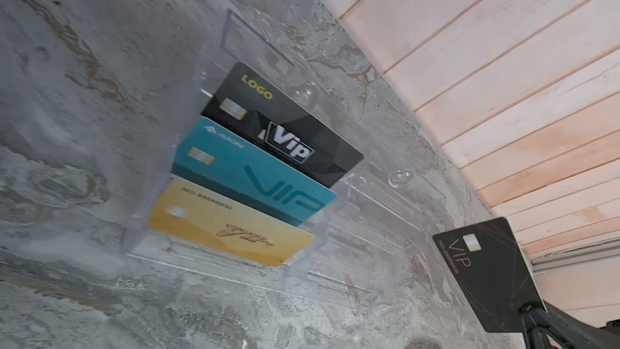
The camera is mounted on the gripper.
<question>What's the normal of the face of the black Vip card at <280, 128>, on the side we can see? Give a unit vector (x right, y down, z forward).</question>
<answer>(0.02, 0.71, -0.70)</answer>
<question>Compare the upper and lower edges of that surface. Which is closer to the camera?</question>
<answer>the upper edge</answer>
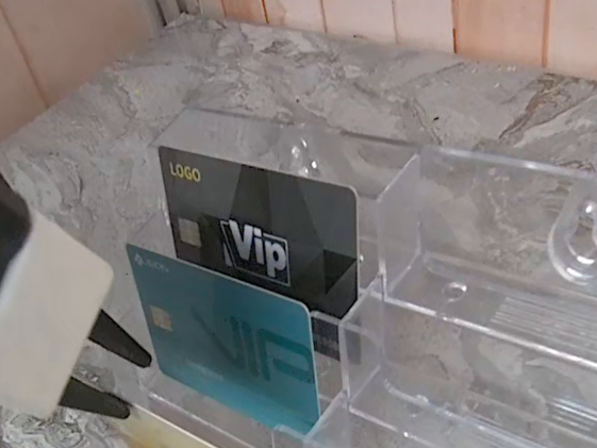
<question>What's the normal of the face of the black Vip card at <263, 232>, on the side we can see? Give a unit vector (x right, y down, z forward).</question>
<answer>(-0.65, 0.27, -0.71)</answer>
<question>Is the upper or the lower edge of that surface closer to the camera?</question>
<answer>the upper edge</answer>
